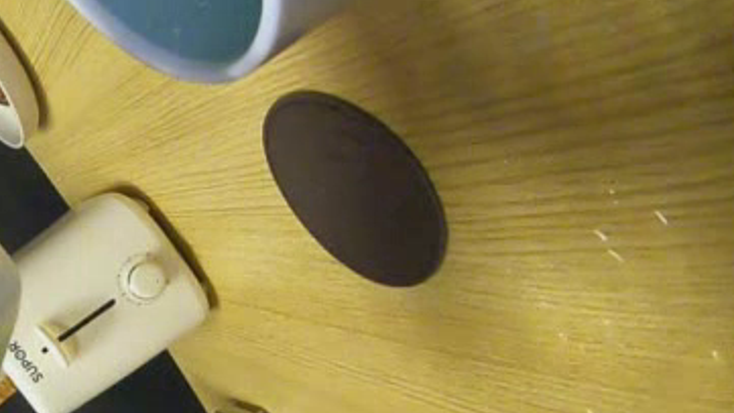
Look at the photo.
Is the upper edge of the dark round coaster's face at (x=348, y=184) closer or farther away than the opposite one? Closer.
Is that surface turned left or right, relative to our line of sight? Left.
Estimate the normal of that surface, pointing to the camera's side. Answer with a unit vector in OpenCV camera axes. x=-0.61, y=0.55, z=-0.56
